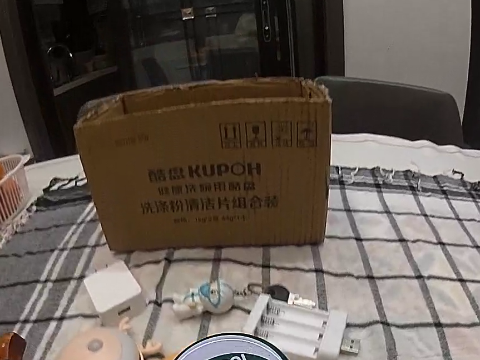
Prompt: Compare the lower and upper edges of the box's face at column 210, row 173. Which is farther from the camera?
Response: lower

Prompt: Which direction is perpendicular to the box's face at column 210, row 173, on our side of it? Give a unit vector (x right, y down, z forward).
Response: (-0.05, 0.44, -0.90)

